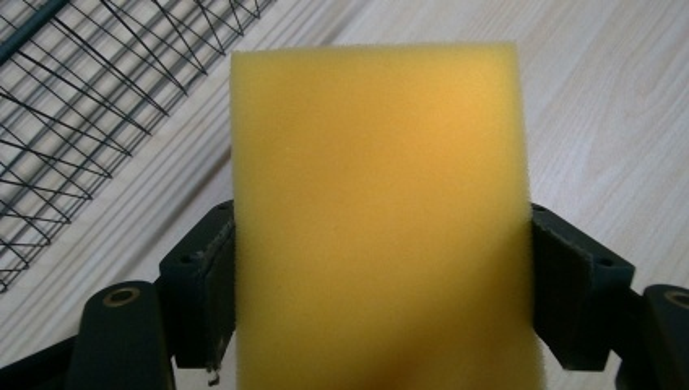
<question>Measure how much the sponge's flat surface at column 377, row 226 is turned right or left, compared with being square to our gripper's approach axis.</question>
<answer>1 degree right</answer>
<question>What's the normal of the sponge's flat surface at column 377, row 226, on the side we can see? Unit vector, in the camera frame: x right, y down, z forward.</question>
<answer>[0.01, -0.02, -1.00]</answer>
